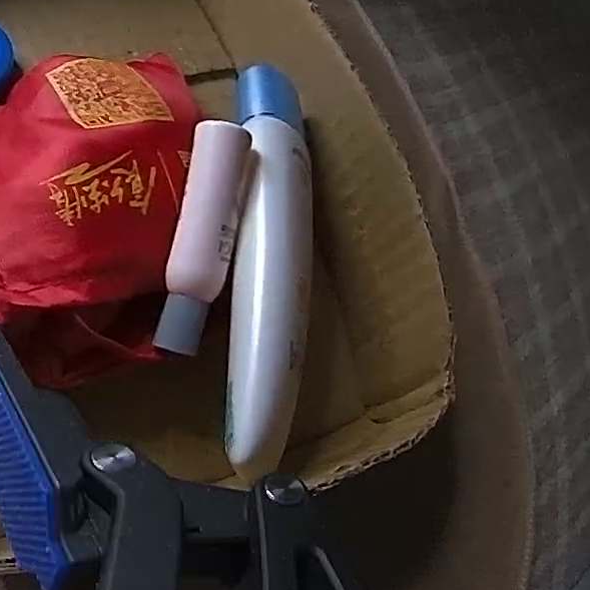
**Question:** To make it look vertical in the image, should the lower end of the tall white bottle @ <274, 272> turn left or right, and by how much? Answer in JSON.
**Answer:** {"turn": "right", "degrees": 5}

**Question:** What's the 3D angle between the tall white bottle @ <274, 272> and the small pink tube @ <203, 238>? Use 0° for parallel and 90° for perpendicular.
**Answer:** 25 degrees.

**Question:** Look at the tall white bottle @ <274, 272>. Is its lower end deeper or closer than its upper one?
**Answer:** Closer.

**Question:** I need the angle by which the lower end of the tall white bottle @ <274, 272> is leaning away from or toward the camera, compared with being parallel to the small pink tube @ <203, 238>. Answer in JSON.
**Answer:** {"direction": "toward", "degrees": 23}

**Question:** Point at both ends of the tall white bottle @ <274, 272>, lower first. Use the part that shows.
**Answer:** <240, 479> and <273, 63>

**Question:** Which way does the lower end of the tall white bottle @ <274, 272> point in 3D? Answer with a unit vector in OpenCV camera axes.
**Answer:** (-0.05, 0.89, -0.45)

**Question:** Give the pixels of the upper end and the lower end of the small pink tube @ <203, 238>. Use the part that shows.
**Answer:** <224, 120> and <173, 353>

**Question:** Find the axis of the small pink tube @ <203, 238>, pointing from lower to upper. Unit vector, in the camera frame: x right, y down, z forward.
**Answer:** (0.22, -0.97, 0.07)

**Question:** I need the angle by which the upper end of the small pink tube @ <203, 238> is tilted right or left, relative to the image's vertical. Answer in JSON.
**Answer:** {"direction": "right", "degrees": 12}

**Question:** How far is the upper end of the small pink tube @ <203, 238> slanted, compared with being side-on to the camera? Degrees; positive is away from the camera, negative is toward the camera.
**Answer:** 7

